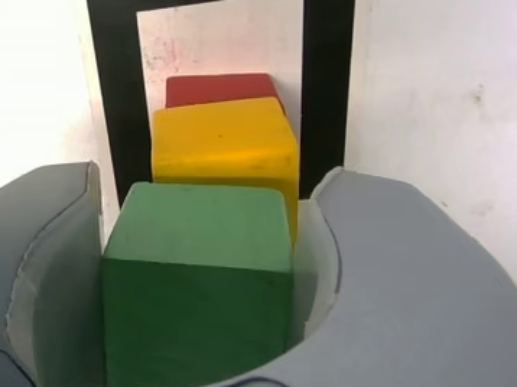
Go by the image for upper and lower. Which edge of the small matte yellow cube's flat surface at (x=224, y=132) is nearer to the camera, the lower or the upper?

lower

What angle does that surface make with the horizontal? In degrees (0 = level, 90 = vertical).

86°

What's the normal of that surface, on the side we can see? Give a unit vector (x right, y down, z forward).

x=-0.01, y=-0.84, z=-0.54

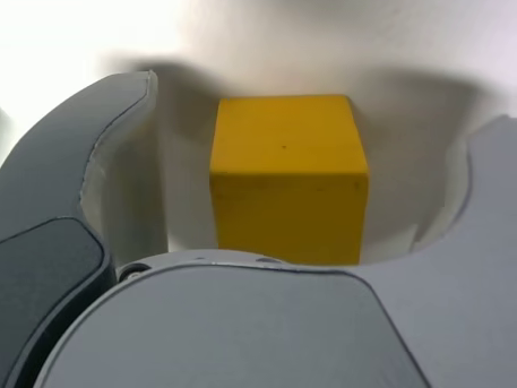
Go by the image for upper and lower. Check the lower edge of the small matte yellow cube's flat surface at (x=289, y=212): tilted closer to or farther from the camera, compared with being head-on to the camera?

farther

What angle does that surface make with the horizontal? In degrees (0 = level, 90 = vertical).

8°

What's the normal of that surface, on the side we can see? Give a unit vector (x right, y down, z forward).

x=0.05, y=0.56, z=-0.82

